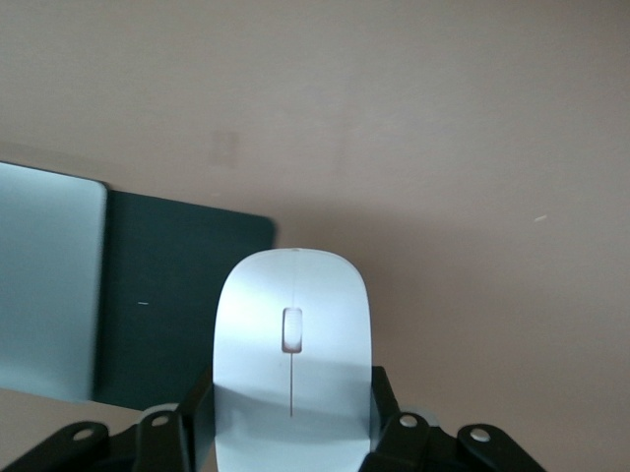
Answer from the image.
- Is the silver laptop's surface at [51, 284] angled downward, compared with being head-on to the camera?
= Yes
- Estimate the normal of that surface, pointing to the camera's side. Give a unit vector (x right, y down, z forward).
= [-0.05, 0.17, -0.98]
